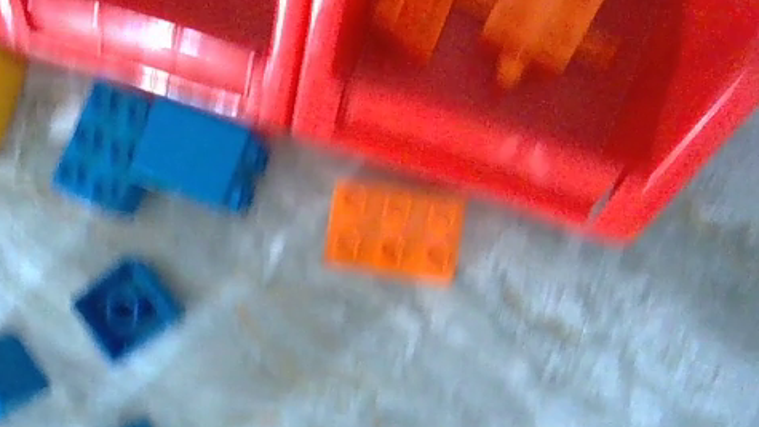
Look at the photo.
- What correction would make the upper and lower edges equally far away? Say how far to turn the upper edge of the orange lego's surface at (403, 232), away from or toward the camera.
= Turn it 4° toward the camera
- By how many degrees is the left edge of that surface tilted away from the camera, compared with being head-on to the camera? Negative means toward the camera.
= -4
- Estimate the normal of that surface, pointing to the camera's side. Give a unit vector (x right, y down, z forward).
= x=0.03, y=-0.10, z=-0.99
